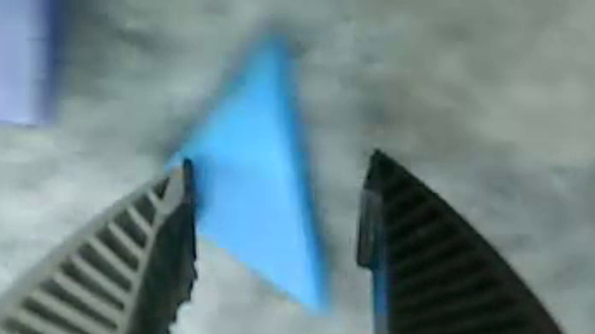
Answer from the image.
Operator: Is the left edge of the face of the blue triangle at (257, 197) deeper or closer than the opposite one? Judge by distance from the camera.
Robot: Deeper
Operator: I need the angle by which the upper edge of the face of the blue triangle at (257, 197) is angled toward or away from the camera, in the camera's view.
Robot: Toward by 33 degrees
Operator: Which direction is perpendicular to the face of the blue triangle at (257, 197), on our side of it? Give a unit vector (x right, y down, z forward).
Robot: [-0.11, 0.51, -0.85]
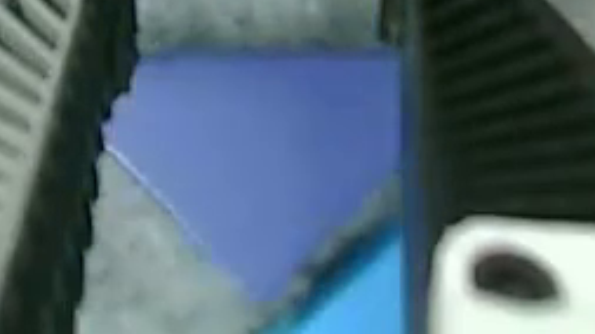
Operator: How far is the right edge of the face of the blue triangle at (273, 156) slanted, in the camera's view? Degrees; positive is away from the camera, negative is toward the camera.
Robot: 3
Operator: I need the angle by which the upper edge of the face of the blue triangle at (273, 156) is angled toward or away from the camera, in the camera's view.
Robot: Toward by 16 degrees
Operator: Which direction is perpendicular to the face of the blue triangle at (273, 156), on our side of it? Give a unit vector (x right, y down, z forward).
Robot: [0.08, 0.28, -0.96]
